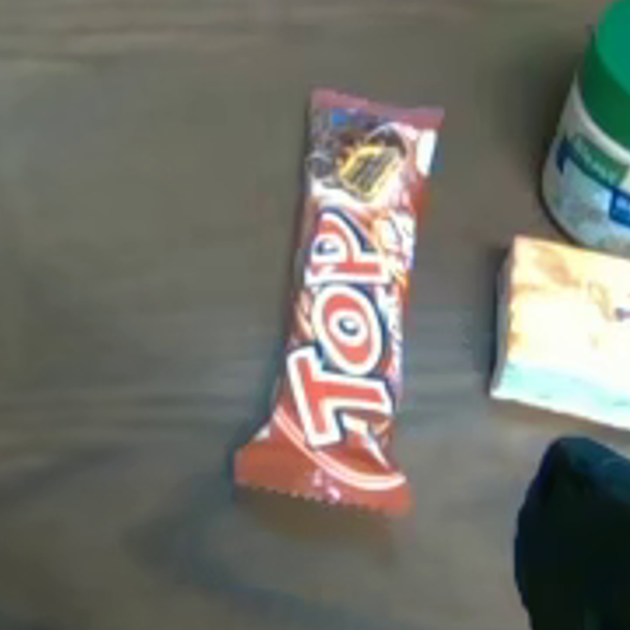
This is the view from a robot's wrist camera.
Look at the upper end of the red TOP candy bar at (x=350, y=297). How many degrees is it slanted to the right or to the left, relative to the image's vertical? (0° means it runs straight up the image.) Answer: 6° to the right.
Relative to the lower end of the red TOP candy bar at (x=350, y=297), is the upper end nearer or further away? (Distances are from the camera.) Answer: Further away.
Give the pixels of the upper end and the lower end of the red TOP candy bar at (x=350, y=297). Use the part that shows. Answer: (x=372, y=99) and (x=327, y=503)
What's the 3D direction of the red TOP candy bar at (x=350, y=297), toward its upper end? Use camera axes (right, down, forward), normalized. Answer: x=0.13, y=-0.86, z=0.49
